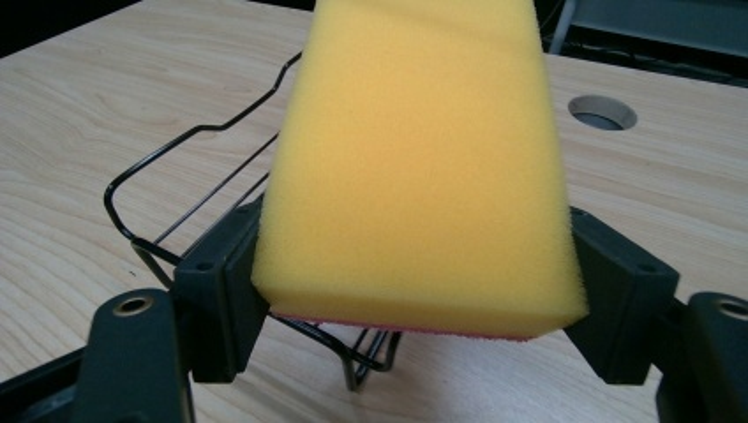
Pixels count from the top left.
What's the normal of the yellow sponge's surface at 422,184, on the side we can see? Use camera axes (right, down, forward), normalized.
[0.02, -0.41, -0.91]
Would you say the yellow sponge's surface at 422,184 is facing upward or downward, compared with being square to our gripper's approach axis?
upward
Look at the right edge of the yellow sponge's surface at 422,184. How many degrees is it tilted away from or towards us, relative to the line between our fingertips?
away from us by 1 degree
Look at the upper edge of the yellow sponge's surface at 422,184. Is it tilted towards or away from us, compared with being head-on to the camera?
away from us
